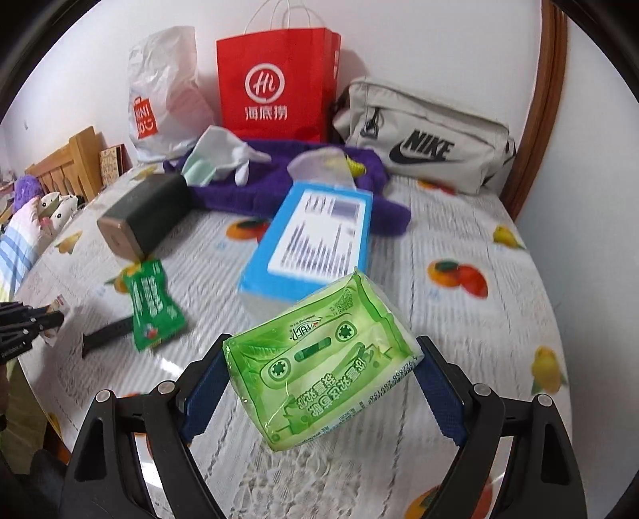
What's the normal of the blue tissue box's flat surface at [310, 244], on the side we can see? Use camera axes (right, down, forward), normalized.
(0.05, -0.68, -0.73)
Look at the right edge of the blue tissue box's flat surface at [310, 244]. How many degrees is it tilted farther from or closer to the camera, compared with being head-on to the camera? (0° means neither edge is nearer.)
2 deg farther from the camera
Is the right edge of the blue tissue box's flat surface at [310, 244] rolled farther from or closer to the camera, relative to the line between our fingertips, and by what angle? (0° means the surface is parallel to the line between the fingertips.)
4 deg farther from the camera
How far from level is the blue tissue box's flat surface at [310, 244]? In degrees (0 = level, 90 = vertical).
3 deg
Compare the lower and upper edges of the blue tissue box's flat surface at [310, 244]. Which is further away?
the upper edge
